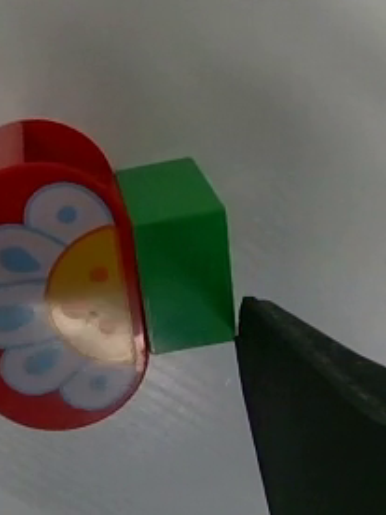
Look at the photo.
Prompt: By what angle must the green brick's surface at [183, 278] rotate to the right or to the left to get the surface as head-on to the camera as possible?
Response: turn it left by 13°

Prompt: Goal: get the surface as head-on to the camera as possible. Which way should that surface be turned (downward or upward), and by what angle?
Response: turn it up by 28°

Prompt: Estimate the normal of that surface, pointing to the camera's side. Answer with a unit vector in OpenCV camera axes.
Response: x=0.22, y=0.44, z=-0.87

